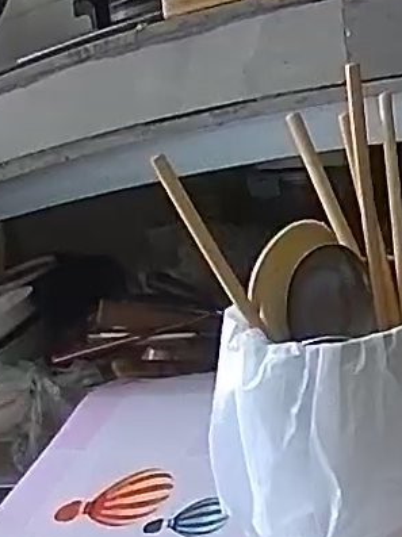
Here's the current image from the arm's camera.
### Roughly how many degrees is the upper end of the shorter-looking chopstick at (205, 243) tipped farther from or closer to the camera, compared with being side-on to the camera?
farther by 1°

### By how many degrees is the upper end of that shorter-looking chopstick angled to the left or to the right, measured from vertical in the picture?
left by 30°

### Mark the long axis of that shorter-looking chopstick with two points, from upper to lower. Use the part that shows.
(154, 154) and (259, 331)

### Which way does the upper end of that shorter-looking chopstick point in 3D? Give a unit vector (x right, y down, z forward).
x=-0.54, y=-0.84, z=-0.01

